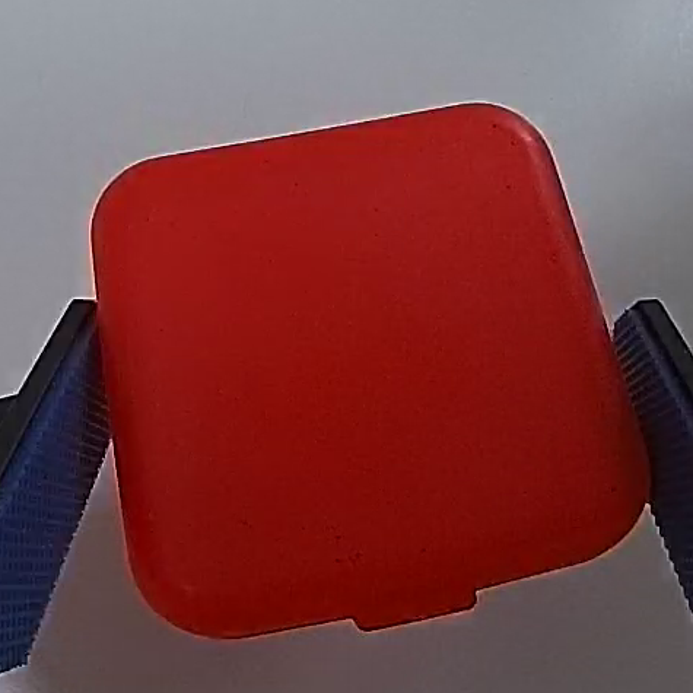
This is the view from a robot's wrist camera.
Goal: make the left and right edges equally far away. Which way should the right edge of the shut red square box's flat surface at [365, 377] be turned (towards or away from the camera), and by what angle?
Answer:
turn it towards the camera by 2 degrees
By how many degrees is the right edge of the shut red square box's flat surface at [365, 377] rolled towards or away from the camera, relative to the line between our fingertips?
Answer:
away by 2 degrees
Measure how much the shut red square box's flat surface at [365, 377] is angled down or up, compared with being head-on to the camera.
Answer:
up by 12 degrees
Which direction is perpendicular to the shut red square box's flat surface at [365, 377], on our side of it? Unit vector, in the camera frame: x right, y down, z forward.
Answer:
[0.02, -0.25, -0.97]
